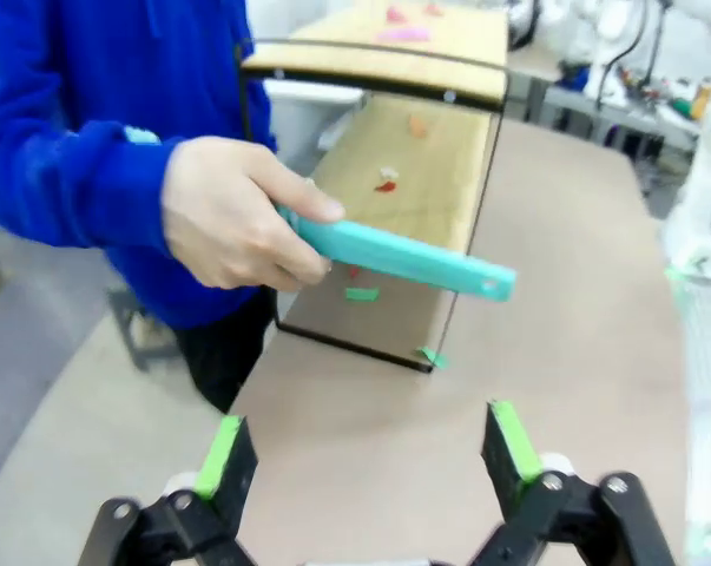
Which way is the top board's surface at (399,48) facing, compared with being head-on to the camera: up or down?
Up.
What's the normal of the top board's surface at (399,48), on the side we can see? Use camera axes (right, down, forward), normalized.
(0.02, -0.68, -0.74)
